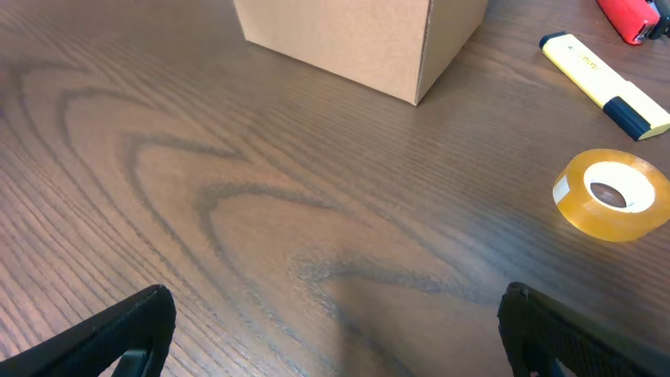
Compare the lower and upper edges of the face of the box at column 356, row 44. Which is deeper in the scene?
Lower
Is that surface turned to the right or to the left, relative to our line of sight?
Left
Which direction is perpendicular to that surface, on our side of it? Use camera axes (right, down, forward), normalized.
[-0.58, 0.71, -0.40]
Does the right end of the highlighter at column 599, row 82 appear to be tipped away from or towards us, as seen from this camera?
Towards
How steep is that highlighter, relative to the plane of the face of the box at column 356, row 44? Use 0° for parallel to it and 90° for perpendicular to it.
39 degrees
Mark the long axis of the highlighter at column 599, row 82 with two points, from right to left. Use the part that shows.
column 659, row 134 and column 546, row 34
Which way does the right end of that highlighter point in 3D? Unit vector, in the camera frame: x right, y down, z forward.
[0.26, 0.79, -0.55]
